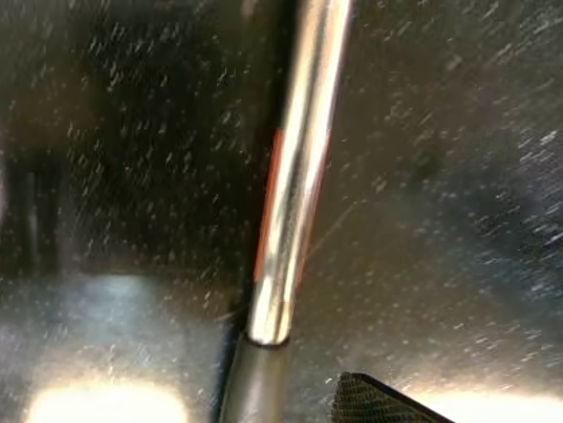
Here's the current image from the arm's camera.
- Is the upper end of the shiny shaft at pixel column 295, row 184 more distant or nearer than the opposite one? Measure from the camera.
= nearer
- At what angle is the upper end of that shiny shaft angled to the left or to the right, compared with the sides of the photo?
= 10° to the right
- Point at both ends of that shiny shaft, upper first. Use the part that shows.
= column 327, row 0 and column 266, row 345
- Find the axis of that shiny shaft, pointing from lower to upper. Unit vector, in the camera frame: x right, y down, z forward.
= [0.14, -0.95, -0.28]
